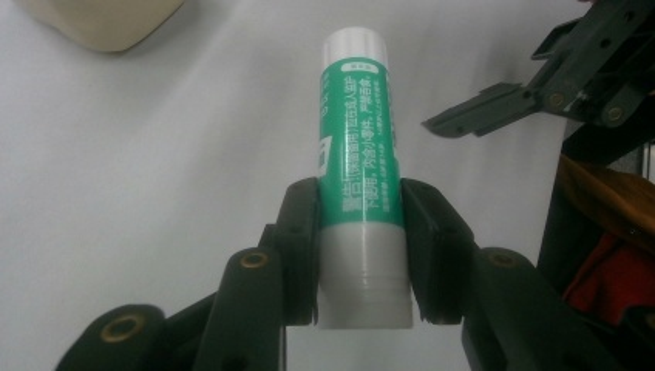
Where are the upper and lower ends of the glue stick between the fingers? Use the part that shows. (x=352, y=28) and (x=366, y=327)
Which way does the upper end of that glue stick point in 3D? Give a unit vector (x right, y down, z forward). x=0.00, y=-0.92, z=0.40
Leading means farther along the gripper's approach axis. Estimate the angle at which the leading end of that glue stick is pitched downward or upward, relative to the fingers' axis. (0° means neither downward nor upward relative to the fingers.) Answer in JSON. {"direction": "up", "degrees": 49}
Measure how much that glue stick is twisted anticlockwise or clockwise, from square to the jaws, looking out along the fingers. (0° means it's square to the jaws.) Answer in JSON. {"direction": "none", "degrees": 0}
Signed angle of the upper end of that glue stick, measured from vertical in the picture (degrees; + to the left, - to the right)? 3
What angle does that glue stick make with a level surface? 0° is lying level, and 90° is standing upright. 4°
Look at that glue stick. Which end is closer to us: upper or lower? Lower
